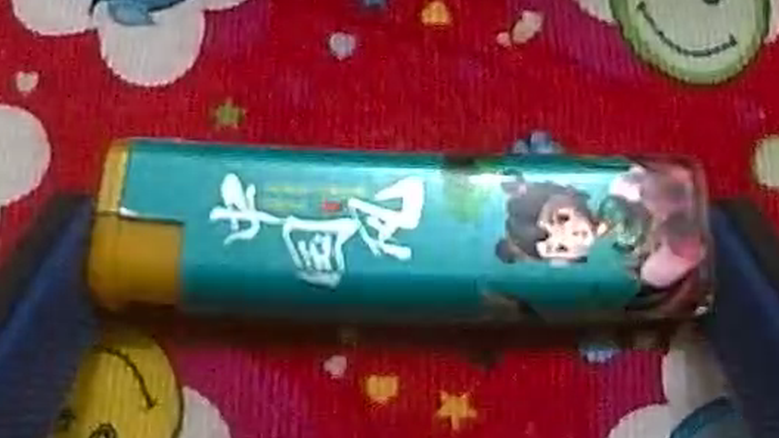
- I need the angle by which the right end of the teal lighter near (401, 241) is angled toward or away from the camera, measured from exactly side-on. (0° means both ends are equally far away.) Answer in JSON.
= {"direction": "away", "degrees": 1}
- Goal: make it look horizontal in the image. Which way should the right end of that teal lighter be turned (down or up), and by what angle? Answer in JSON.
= {"turn": "none", "degrees": 0}
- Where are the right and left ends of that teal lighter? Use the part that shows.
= (712, 231) and (89, 229)
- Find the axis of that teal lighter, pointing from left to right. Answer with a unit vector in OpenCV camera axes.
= x=1.00, y=0.01, z=0.00
